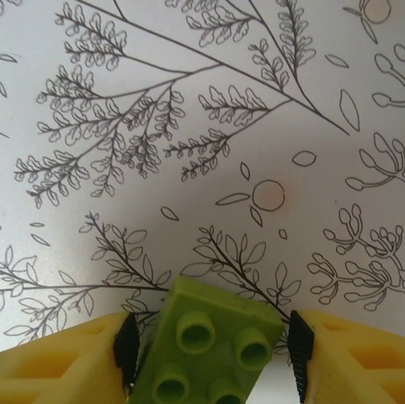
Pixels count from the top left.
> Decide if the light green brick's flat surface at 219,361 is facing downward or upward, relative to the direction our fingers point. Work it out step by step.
Normal (right, down, forward): [0.03, 0.20, -0.98]
Fingers: [0.01, -0.42, 0.91]
Result: up
